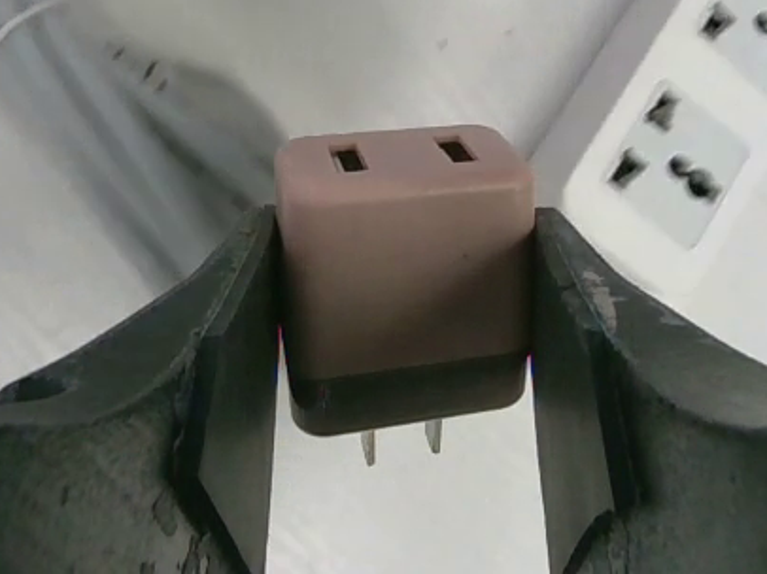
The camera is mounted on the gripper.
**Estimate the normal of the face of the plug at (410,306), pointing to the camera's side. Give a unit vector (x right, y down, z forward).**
[0.19, 0.51, -0.84]

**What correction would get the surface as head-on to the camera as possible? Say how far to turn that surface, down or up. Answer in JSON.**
{"turn": "up", "degrees": 33}

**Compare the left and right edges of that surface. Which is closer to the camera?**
left

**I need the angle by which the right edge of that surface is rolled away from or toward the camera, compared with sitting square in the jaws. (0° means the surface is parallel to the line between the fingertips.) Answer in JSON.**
{"direction": "away", "degrees": 13}

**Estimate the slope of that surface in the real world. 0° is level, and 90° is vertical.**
23 degrees

